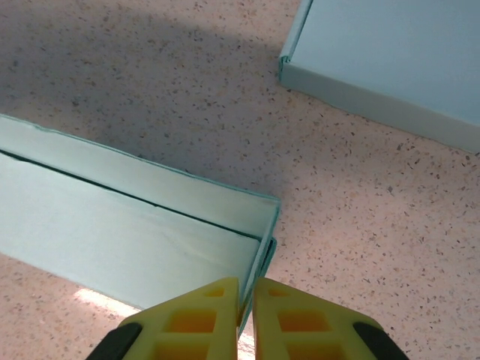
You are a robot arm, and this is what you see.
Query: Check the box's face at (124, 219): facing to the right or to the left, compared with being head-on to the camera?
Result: left
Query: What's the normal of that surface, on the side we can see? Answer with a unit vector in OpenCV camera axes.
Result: (-0.13, -0.03, -0.99)
